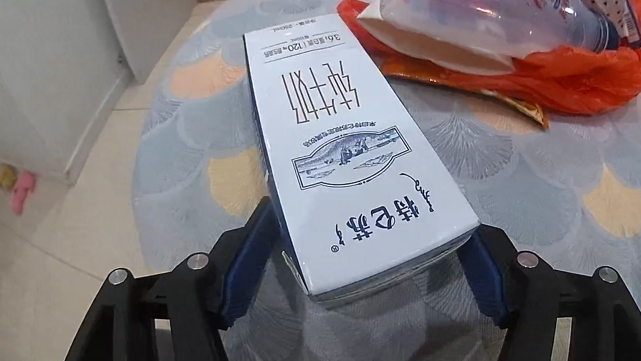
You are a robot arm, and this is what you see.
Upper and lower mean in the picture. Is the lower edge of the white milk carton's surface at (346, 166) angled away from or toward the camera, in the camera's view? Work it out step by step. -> Normal (right, down, forward): [-0.10, -0.51, -0.85]
Result: toward the camera
